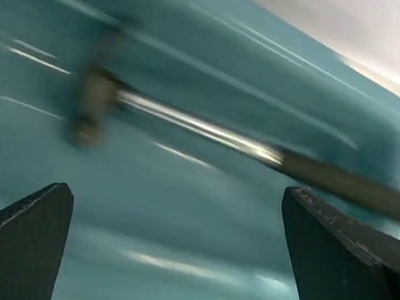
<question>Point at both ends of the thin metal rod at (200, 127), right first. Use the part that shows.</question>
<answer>(282, 160) and (117, 94)</answer>
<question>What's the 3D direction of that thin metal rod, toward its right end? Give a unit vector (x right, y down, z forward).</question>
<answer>x=0.93, y=0.37, z=0.07</answer>
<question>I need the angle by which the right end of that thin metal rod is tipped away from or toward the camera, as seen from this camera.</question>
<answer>3° away</answer>
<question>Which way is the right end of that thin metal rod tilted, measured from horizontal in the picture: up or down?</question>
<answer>down</answer>
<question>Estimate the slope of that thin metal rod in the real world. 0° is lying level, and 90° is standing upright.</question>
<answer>21°</answer>
